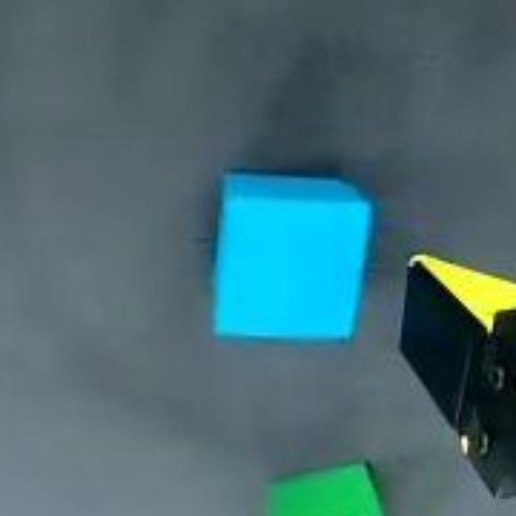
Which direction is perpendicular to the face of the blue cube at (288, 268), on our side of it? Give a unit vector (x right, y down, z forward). x=0.04, y=0.30, z=-0.95
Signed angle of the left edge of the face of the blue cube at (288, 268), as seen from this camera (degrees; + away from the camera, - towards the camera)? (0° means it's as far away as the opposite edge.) -5
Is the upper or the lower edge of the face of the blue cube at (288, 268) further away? Lower
